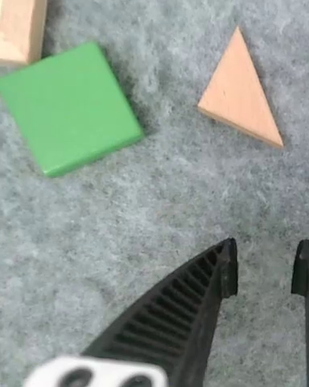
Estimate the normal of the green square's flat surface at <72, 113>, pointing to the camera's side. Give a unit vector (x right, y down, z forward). x=-0.04, y=0.01, z=-1.00
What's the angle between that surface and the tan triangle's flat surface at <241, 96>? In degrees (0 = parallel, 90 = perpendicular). 6°.
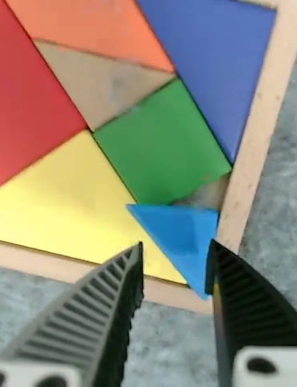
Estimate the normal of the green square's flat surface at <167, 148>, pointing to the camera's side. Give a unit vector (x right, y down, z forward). x=-0.09, y=0.35, z=-0.93
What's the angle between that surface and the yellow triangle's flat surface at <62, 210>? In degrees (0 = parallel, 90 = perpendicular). 3°.
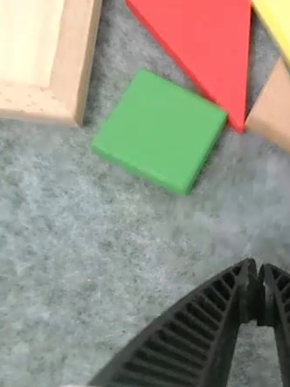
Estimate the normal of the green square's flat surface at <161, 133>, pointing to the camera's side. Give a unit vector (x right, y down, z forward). x=-0.11, y=-0.24, z=-0.96
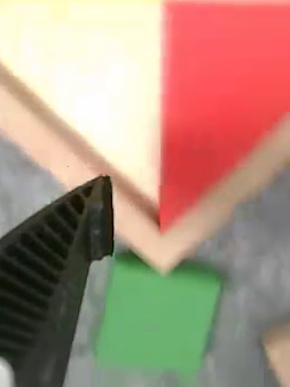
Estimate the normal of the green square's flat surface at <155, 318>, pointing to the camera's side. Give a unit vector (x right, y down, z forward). x=0.07, y=0.40, z=-0.92
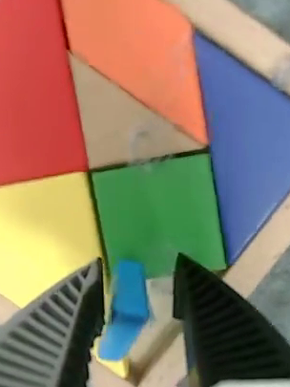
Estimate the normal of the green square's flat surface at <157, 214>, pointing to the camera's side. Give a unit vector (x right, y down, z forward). x=-0.08, y=0.18, z=-0.98
